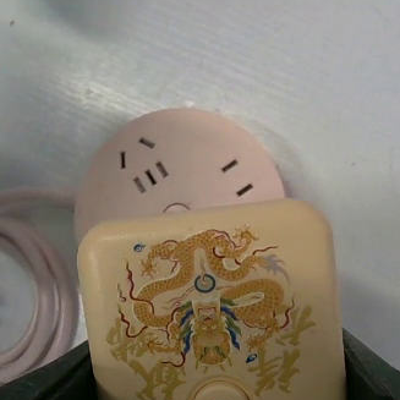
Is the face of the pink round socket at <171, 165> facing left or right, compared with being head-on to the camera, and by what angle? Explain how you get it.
Normal (right, down, forward): [-0.24, -0.11, -0.96]
Result: 17° left
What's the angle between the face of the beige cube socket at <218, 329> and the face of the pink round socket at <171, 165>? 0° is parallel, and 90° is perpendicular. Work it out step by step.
Normal (right, down, forward): [-0.10, -0.07, -0.99]
Other normal: [-0.24, -0.11, -0.96]
Result: 8°
